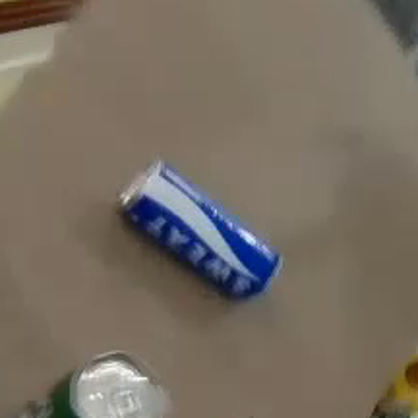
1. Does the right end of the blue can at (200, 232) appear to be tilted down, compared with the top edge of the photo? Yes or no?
yes
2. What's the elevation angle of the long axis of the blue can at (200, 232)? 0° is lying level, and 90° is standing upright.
1 degree
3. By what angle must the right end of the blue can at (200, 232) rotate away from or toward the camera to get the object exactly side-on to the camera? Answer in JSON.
{"turn": "toward", "degrees": 21}
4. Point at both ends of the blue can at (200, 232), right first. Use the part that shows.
(268, 285) and (134, 178)
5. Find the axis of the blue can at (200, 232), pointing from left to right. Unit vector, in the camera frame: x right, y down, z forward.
[0.73, 0.59, 0.34]
